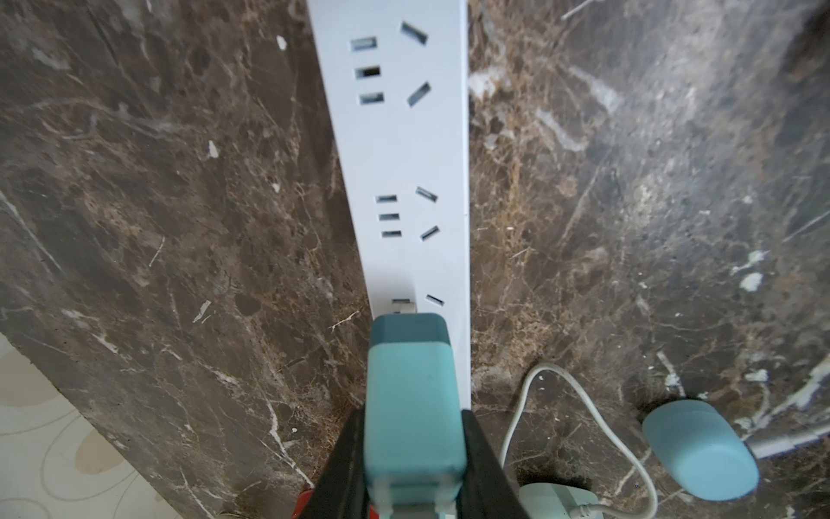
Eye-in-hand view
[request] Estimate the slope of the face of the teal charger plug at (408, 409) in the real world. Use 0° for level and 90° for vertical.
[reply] 76 deg
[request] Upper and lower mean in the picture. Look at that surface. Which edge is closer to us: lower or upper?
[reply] lower
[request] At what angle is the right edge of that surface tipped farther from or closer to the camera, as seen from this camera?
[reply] 2 deg closer
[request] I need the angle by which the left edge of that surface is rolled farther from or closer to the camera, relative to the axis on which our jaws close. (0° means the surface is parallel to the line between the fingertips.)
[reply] 1 deg farther
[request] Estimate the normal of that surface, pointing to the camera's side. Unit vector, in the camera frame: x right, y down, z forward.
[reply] [-0.01, -0.72, -0.69]
